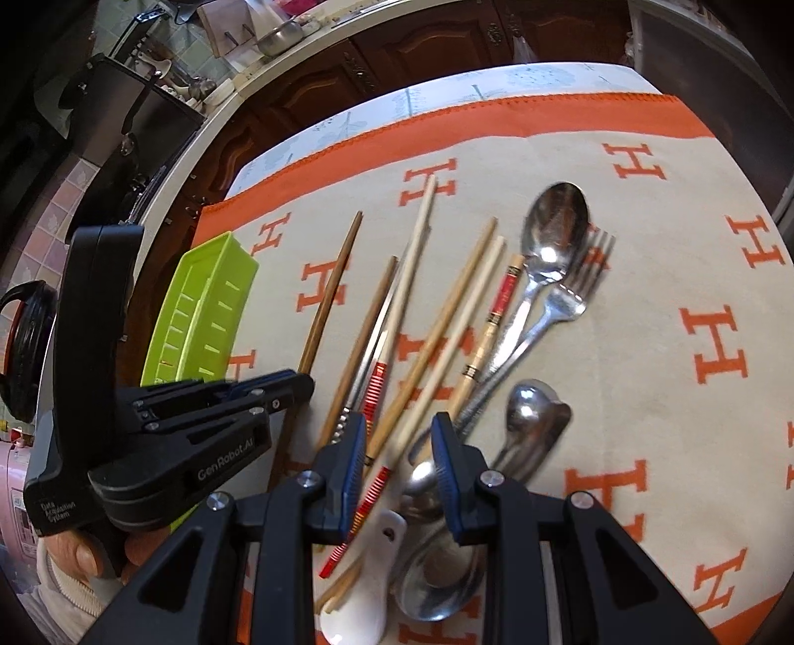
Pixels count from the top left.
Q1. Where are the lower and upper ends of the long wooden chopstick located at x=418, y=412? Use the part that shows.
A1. x=323, y=578 and x=501, y=236

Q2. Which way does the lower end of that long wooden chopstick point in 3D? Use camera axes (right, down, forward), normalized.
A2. (-0.46, 0.87, -0.17)

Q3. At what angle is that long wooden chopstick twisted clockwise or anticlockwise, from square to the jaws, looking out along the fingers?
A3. 29° clockwise.

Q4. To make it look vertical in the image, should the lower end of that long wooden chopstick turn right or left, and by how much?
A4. Turn it 28° right.

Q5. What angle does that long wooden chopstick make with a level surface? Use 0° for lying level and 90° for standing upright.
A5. 0°.

